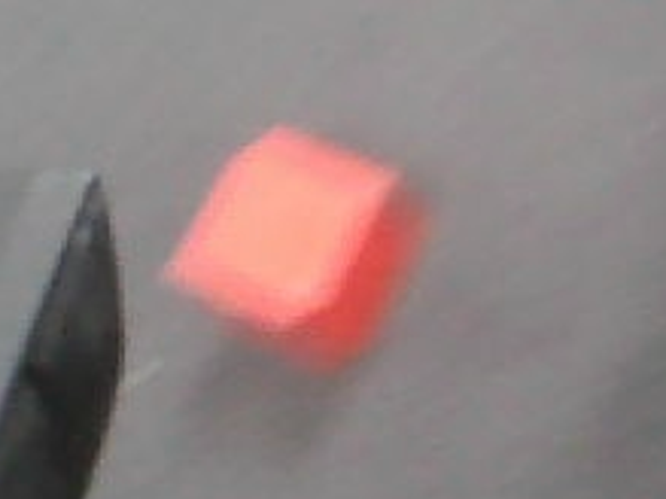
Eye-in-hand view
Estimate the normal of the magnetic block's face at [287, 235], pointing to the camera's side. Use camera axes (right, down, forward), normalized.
(-0.26, -0.41, -0.87)

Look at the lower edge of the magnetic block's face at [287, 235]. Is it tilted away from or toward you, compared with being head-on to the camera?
Toward.

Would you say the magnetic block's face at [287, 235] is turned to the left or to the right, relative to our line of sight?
Left.

